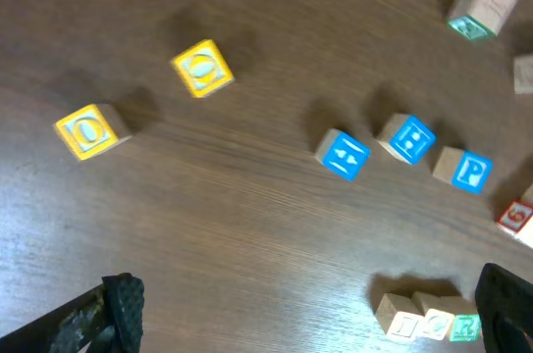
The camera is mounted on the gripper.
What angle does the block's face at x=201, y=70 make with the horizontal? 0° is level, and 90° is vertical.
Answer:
2°
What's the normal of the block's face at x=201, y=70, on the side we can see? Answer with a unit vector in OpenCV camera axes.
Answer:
x=0.04, y=0.27, z=-0.96
